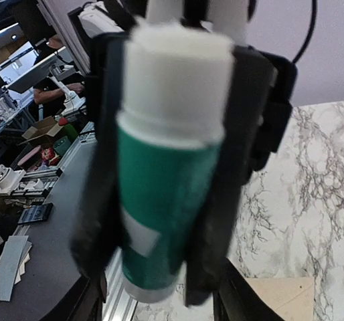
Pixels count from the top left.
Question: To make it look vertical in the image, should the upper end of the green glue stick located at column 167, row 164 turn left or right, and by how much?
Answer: turn it 7° left

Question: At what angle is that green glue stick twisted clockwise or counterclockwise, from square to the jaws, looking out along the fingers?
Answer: 5° clockwise

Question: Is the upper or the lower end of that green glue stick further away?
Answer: lower

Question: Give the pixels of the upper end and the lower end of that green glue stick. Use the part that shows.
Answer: column 182, row 25 and column 148, row 303

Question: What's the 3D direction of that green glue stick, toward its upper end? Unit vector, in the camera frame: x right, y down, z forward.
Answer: [0.11, -0.87, -0.48]

